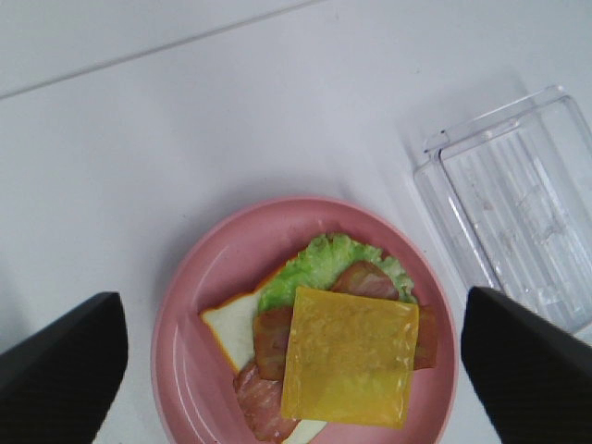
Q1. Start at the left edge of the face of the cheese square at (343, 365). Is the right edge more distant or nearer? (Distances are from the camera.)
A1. More distant.

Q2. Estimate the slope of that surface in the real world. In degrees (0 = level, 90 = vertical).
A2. 1°.

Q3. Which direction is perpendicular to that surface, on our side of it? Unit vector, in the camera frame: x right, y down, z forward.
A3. x=0.22, y=-0.14, z=-0.97

